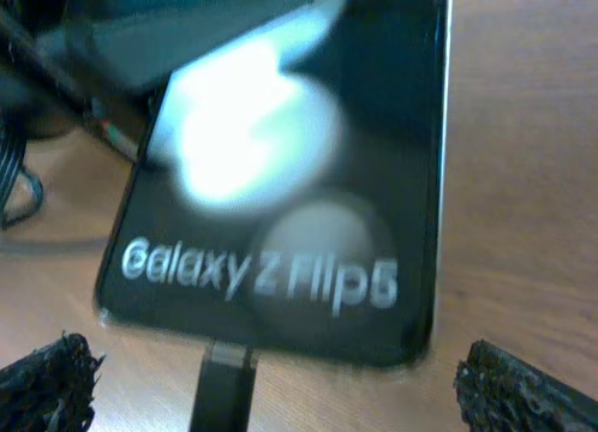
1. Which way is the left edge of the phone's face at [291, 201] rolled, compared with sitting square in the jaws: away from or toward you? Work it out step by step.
Normal (right, down, forward): [-0.28, -0.42, -0.87]
Line between the fingertips: [1.00, 0.01, 0.04]
Result: away from me
